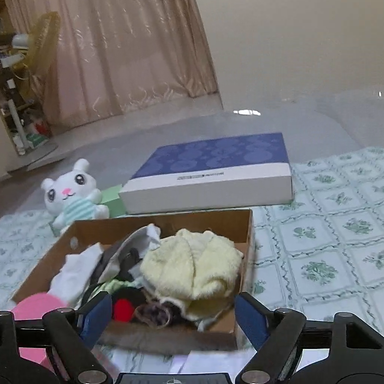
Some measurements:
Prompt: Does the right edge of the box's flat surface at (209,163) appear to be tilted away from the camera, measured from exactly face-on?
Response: No.

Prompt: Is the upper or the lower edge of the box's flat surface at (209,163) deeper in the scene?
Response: The upper edge.

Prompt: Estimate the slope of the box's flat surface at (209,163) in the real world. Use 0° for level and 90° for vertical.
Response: 1 deg.

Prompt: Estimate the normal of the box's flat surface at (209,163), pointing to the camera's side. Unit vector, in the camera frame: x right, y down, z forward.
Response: [-0.22, -0.87, -0.45]

